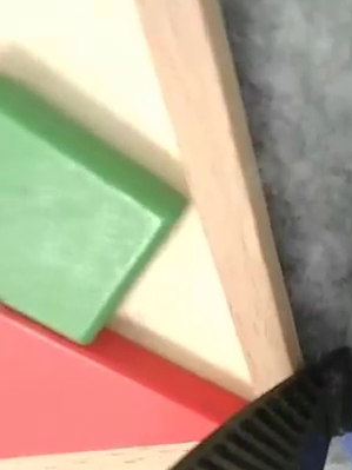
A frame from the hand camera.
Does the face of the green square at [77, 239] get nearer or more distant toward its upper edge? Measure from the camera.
nearer
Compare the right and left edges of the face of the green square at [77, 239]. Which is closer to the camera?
right
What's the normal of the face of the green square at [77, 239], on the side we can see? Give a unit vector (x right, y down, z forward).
x=-0.30, y=0.45, z=-0.84
